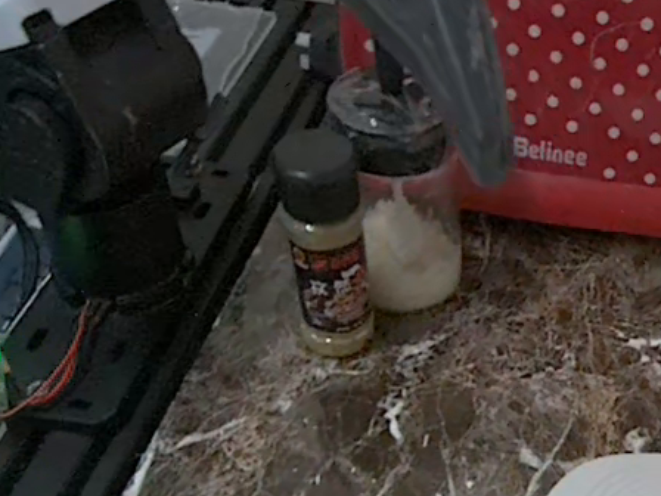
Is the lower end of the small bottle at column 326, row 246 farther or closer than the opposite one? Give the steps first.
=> Ends: lower column 342, row 358; upper column 310, row 130
Axis, upper to lower (right, down, forward): [0.10, 0.81, 0.58]
Result: farther
